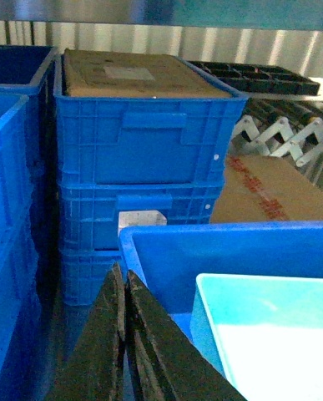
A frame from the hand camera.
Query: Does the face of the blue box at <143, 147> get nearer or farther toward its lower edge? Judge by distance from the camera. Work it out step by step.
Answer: Normal (right, down, forward): (0.27, 0.53, -0.81)
Result: farther
